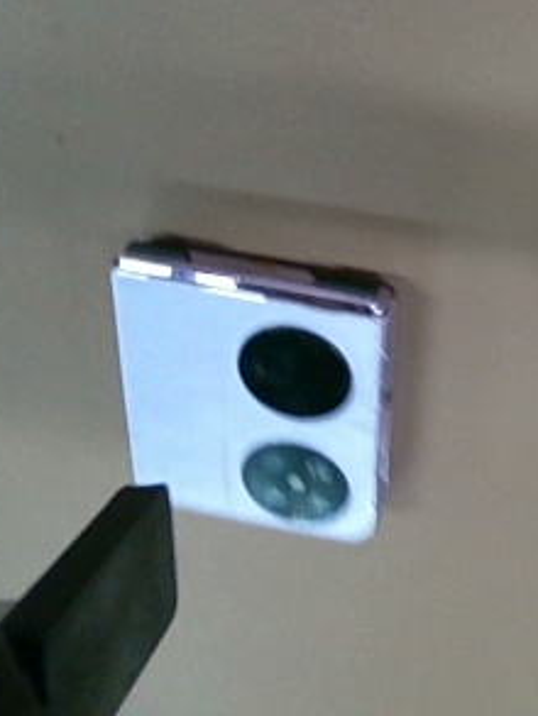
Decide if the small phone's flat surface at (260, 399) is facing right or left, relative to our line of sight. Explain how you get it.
Normal (right, down, forward): x=-0.36, y=0.60, z=-0.71
Result: left
